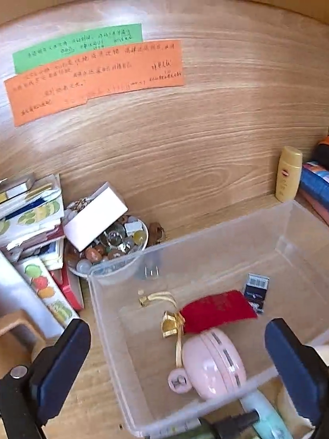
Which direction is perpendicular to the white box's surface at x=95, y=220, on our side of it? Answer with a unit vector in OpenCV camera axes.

(0.26, 0.28, -0.92)

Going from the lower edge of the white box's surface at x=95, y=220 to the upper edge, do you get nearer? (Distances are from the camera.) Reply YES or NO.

YES

